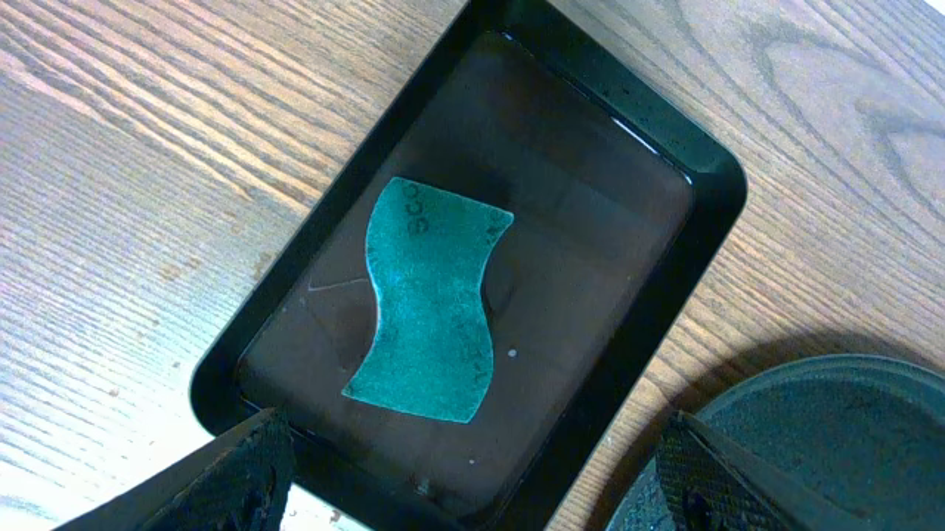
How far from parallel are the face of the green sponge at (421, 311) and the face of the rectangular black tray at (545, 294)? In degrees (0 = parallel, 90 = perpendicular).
2°.
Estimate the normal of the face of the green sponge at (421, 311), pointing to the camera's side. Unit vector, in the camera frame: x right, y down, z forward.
x=0.16, y=0.01, z=-0.99
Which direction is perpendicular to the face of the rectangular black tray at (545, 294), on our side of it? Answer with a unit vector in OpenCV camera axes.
x=0.17, y=-0.02, z=-0.99
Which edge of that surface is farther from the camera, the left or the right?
Right.
